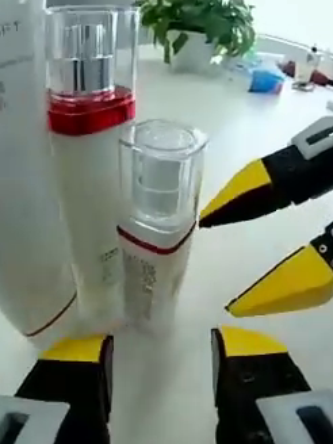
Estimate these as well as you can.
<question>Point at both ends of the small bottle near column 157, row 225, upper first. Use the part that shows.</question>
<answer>column 165, row 120 and column 150, row 330</answer>
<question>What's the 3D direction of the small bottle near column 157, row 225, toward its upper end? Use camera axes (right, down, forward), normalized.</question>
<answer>x=0.08, y=-0.82, z=-0.56</answer>
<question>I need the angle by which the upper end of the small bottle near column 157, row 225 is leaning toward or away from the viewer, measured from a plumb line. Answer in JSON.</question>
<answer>{"direction": "away", "degrees": 7}</answer>
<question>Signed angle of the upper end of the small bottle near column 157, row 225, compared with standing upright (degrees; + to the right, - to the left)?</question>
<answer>-1</answer>
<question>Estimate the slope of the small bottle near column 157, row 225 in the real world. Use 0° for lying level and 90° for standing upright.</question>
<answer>83 deg</answer>
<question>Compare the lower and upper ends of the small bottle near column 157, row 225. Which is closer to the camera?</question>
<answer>Upper</answer>
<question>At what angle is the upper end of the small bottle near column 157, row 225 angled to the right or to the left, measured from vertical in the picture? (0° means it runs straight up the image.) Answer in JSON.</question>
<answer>{"direction": "right", "degrees": 4}</answer>
